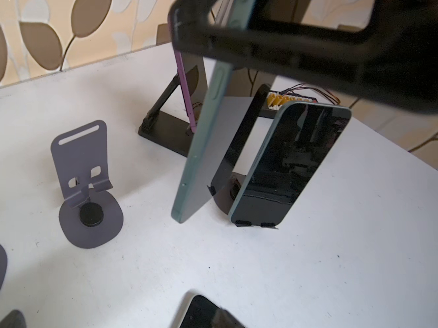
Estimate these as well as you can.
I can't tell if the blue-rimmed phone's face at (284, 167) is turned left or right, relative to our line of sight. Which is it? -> right
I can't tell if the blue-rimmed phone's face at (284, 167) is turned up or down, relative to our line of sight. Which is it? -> down
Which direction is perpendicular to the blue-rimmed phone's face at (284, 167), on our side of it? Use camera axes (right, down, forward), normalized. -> [0.33, 0.49, -0.81]
